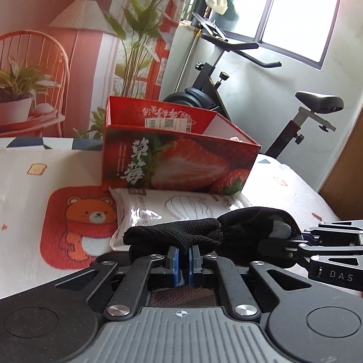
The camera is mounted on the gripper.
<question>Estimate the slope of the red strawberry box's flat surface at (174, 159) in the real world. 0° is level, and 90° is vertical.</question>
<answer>90 degrees</answer>
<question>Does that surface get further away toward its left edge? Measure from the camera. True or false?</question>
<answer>False</answer>
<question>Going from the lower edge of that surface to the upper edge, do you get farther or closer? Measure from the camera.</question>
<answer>Closer</answer>
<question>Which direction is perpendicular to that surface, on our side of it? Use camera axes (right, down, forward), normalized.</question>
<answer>(0.27, 0.56, -0.78)</answer>
